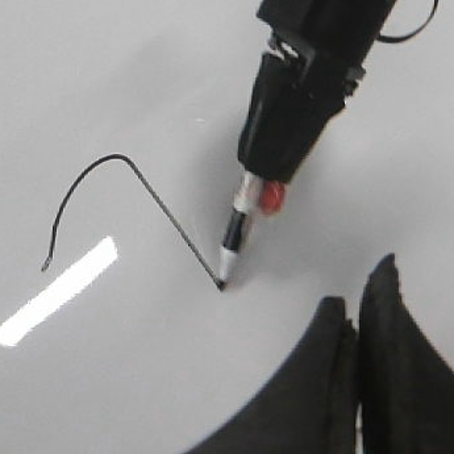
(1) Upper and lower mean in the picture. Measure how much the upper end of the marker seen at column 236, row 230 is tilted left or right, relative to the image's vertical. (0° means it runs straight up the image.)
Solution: 17 degrees right
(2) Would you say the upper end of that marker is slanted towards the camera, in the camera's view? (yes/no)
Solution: yes
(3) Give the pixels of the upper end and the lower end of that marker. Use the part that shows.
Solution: column 254, row 173 and column 218, row 289
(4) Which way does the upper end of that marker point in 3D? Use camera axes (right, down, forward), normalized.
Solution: x=0.25, y=-0.86, z=-0.45
